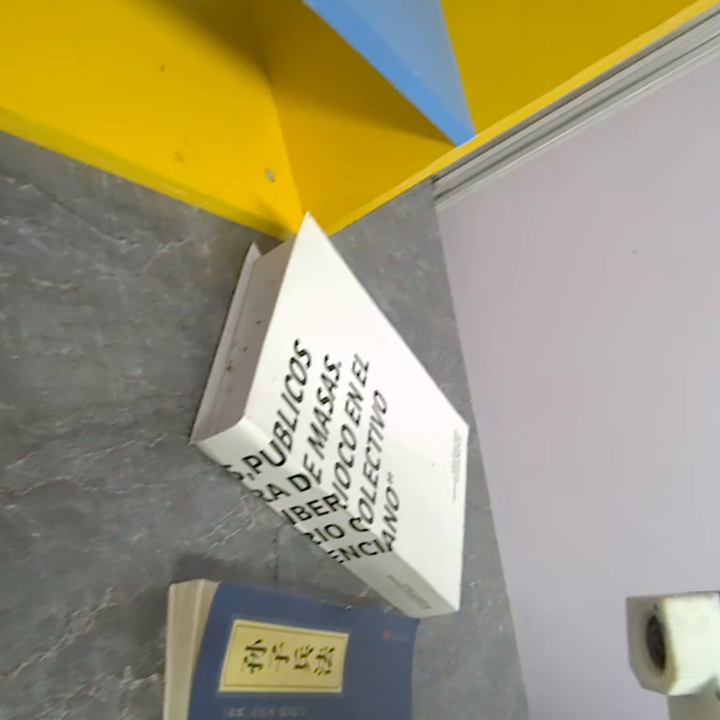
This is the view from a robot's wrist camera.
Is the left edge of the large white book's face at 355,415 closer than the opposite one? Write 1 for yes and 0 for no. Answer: 1
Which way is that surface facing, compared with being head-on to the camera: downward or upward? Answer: Upward.
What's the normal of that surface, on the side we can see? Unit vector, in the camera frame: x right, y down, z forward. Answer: [0.80, -0.32, -0.50]
